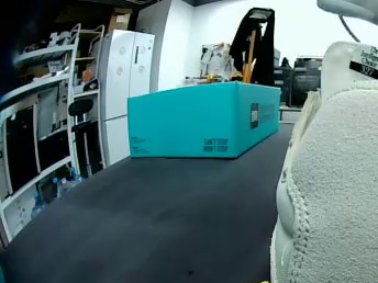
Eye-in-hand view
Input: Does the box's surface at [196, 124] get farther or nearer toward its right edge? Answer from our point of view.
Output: nearer
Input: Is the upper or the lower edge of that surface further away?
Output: the lower edge
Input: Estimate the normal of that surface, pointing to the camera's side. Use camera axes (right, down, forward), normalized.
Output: [-0.55, 0.21, -0.81]
